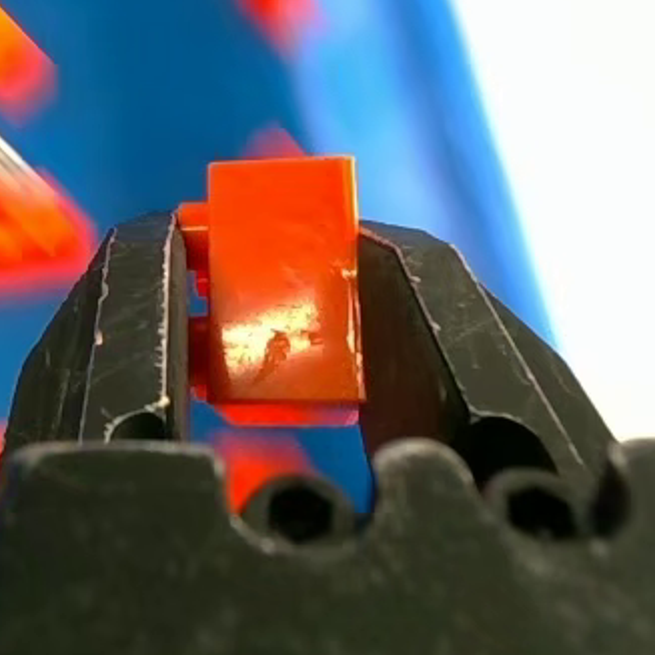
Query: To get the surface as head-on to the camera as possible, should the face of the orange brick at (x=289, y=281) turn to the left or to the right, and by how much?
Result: Turn it 3 degrees right
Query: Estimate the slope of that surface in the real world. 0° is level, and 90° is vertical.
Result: 21 degrees
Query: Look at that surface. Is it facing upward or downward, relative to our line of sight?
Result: Up
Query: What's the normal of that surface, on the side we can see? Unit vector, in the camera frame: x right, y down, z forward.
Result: x=-0.01, y=-0.16, z=-0.99
